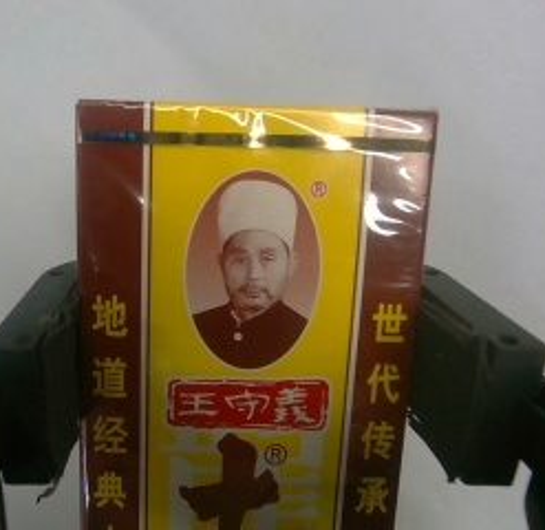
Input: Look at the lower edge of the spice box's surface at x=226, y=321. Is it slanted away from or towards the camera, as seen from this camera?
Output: Away from the camera.
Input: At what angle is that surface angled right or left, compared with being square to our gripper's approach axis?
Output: 0 degrees.
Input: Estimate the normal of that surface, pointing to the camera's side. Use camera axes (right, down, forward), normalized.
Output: (0.16, 0.16, -0.97)
